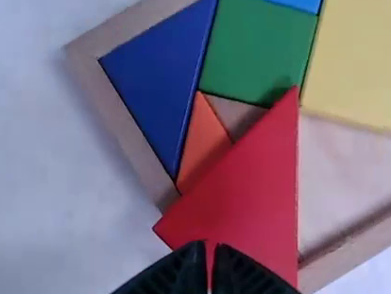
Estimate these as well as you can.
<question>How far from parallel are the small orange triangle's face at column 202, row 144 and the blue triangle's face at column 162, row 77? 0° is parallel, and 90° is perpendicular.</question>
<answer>2°</answer>
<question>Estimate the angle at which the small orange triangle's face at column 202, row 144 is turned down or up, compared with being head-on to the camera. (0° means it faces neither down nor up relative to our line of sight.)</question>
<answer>up by 5°</answer>
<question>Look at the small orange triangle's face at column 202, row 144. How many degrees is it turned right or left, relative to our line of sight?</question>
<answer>right by 1°</answer>
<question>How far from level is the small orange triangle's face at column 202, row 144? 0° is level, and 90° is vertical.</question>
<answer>2°</answer>
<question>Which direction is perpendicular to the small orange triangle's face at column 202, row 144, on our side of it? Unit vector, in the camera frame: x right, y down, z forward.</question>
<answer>[0.00, -0.07, -1.00]</answer>
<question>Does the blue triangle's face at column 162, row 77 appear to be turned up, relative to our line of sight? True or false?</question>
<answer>true</answer>
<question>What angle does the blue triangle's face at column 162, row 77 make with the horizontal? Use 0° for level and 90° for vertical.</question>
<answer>3°</answer>
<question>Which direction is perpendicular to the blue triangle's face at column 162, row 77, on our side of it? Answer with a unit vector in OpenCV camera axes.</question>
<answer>[-0.01, -0.11, -0.99]</answer>
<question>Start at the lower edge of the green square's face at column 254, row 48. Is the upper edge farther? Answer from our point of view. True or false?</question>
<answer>true</answer>
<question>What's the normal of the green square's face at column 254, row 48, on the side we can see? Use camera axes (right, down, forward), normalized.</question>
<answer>[0.01, -0.09, -1.00]</answer>
